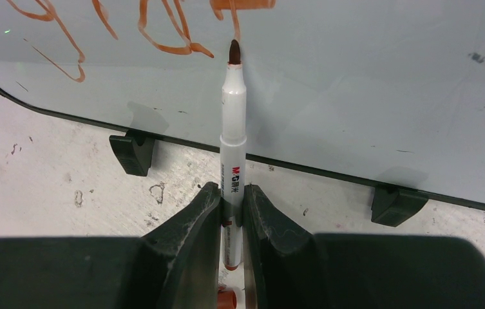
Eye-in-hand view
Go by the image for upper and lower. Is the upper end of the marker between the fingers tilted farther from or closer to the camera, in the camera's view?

Closer to the camera.

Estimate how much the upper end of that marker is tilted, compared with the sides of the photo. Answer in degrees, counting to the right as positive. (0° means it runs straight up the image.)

0

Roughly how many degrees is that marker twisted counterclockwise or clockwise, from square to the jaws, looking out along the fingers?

1° clockwise.

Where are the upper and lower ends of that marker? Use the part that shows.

[234, 39] and [232, 270]

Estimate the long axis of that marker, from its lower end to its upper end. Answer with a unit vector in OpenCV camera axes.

x=0.03, y=-0.80, z=-0.59

